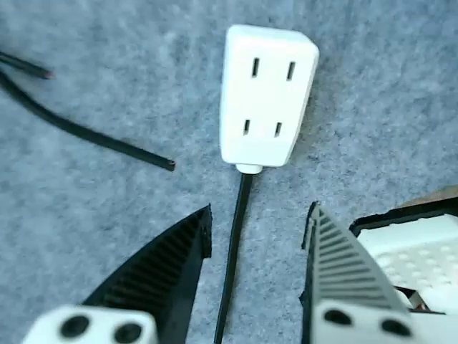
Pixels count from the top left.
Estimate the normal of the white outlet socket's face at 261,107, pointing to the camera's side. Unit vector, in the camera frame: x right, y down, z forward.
[0.00, 0.57, -0.82]
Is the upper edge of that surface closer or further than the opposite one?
closer
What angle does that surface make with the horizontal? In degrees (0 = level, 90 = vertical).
5 deg
